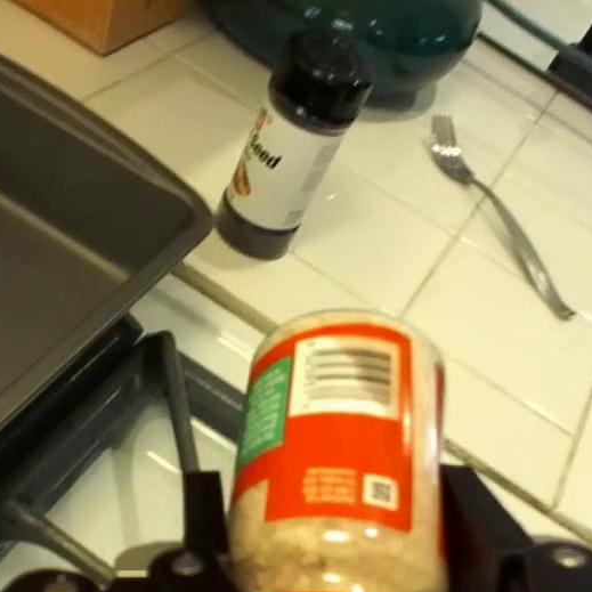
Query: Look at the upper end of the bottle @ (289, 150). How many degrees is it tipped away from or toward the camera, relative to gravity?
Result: Away from the camera by 1 degree
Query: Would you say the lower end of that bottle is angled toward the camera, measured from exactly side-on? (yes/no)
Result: No
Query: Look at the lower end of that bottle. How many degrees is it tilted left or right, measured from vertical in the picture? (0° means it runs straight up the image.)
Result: Left by 25 degrees
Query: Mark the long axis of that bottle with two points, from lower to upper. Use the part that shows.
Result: (241, 252) and (341, 39)
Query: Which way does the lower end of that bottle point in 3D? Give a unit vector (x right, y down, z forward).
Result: x=-0.39, y=0.70, z=0.59
